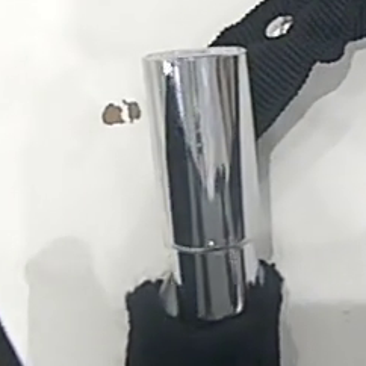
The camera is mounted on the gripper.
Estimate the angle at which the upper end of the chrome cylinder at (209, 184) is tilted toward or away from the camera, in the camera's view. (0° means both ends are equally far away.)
toward the camera by 9 degrees

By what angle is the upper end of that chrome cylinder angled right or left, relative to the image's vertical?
left by 5 degrees

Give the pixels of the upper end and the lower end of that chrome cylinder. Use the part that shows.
(197, 49) and (221, 319)

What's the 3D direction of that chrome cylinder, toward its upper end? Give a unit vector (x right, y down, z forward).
[-0.10, -0.99, -0.14]

